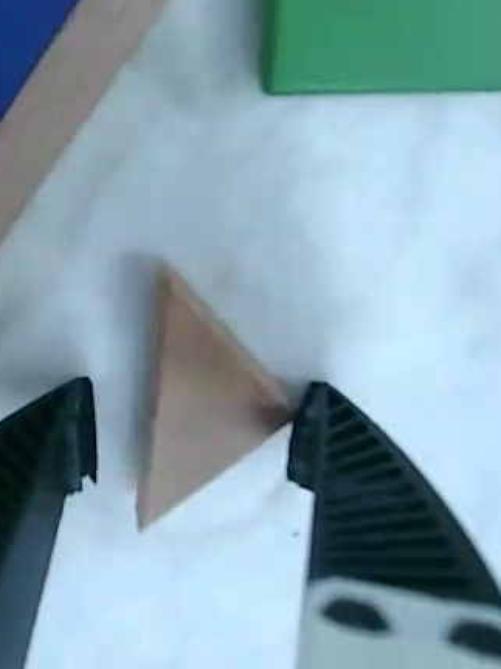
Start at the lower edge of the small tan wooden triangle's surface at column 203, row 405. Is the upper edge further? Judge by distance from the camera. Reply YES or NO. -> NO
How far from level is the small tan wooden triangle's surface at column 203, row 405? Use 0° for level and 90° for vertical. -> 3°
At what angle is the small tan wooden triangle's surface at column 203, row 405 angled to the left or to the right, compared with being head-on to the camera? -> right by 9°
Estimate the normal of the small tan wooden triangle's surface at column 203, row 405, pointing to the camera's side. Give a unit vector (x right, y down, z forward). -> [0.20, 0.39, -0.90]
